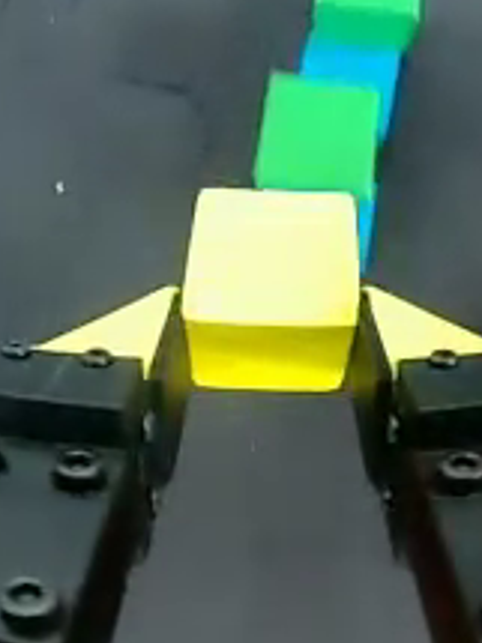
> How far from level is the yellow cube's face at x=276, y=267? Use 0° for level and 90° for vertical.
34 degrees
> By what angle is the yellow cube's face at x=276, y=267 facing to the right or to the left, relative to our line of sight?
Right by 3 degrees
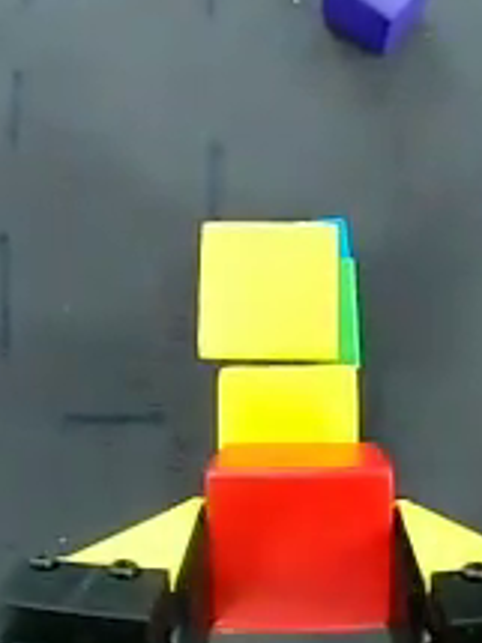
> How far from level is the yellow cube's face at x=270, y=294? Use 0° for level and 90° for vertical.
1 degree
